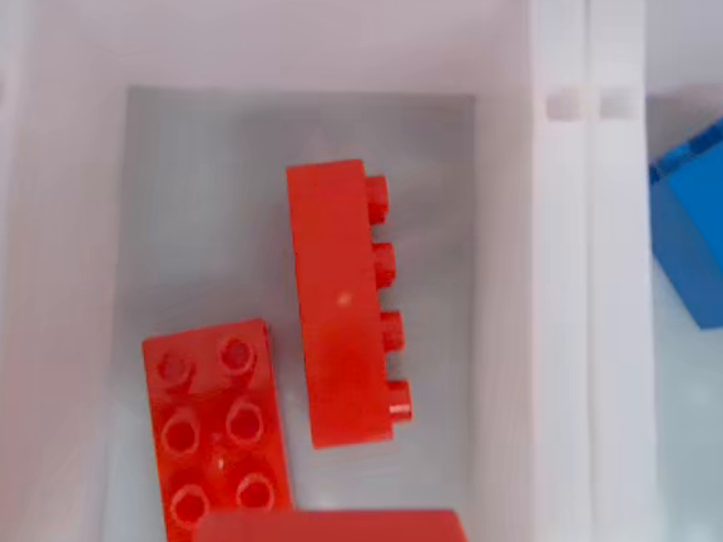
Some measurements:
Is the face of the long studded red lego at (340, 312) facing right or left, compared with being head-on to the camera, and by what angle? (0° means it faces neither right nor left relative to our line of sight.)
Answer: Left by 3 degrees.
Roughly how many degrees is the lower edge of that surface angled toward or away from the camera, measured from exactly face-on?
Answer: Toward by 2 degrees.
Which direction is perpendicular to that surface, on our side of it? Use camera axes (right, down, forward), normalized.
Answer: (-0.03, -0.09, -1.00)
